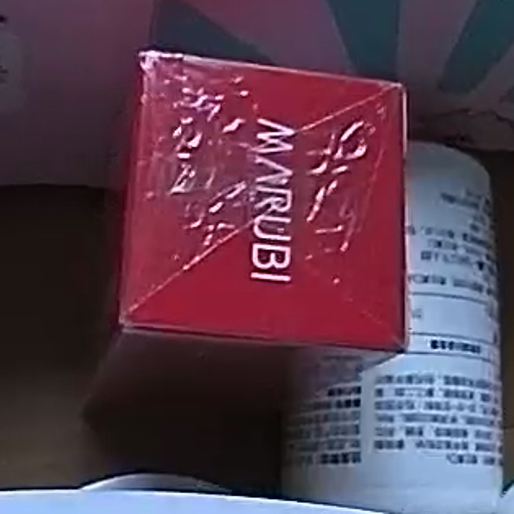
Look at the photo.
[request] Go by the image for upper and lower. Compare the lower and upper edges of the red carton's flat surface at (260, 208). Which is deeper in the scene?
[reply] upper
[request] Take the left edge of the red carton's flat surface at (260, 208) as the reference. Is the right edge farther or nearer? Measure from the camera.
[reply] farther
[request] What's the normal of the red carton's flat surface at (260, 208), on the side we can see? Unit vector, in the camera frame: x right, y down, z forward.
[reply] (0.19, -0.23, -0.95)
